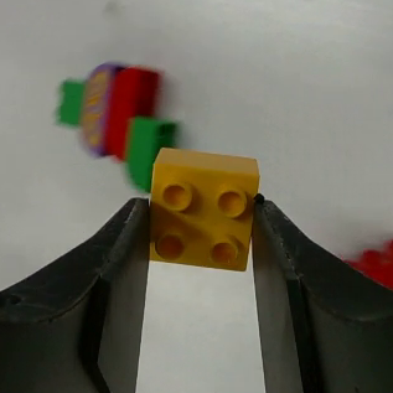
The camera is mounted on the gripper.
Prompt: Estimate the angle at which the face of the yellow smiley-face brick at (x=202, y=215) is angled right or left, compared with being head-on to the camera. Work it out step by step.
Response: Normal (right, down, forward): x=-0.03, y=0.36, z=-0.93
Result: left by 1 degree

